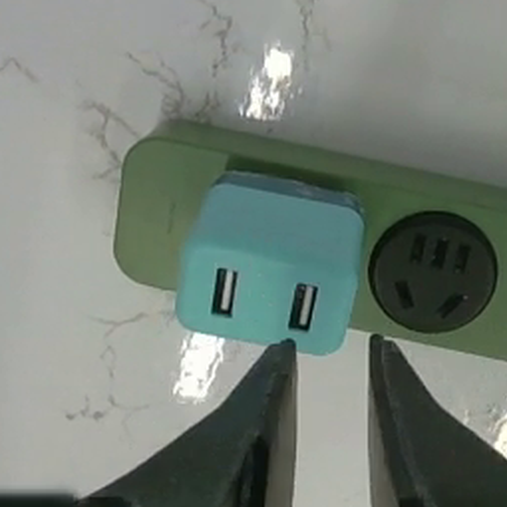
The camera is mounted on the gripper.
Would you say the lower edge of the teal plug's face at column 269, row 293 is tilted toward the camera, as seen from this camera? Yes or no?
No.
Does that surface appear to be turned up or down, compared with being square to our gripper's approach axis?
Up.
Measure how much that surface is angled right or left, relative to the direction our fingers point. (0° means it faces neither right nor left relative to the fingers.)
Left by 3 degrees.
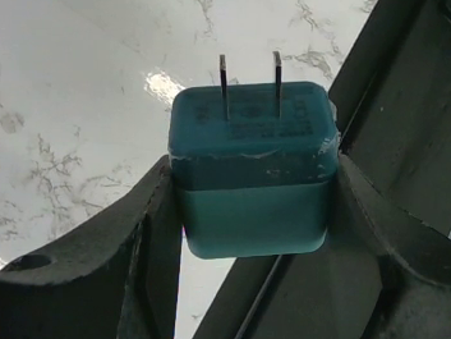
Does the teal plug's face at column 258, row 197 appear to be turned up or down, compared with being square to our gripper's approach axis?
Up.
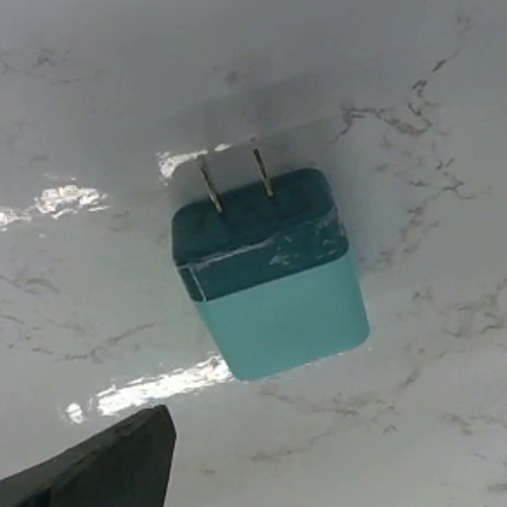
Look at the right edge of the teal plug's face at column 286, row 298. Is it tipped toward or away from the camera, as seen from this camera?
Away from the camera.
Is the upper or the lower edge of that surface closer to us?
The upper edge.
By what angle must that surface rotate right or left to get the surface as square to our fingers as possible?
Turn it left by 14 degrees.
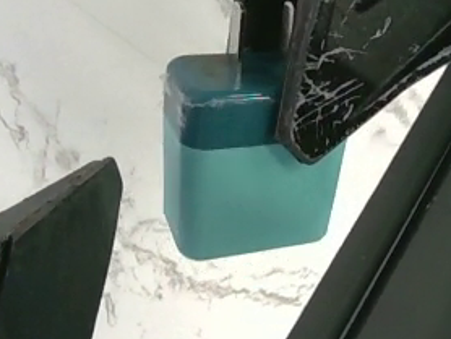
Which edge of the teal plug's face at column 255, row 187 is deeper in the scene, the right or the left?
The right edge.
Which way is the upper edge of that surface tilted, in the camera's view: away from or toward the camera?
Toward the camera.
